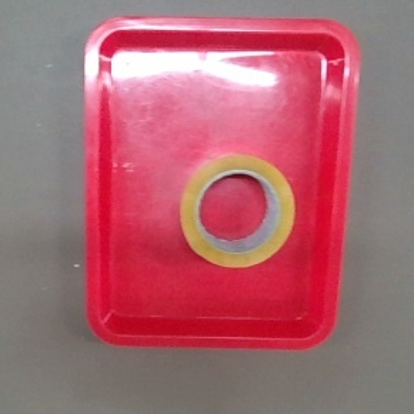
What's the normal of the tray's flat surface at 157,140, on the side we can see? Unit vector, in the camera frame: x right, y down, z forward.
(0.08, 0.14, -0.99)
